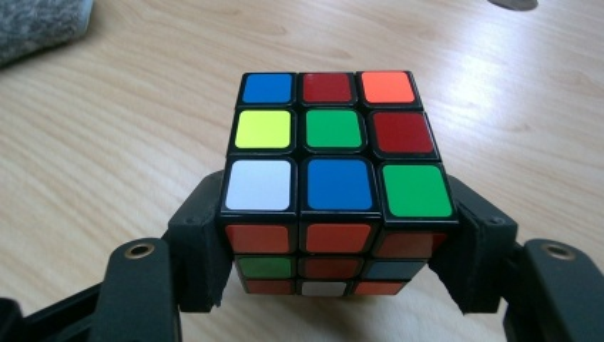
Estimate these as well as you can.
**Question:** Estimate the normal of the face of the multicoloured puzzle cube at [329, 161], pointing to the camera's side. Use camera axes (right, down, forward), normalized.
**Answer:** [0.01, -0.56, -0.83]

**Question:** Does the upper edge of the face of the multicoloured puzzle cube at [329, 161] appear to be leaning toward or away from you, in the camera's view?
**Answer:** away

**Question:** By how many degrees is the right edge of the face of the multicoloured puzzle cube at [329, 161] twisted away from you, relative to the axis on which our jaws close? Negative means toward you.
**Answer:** 0

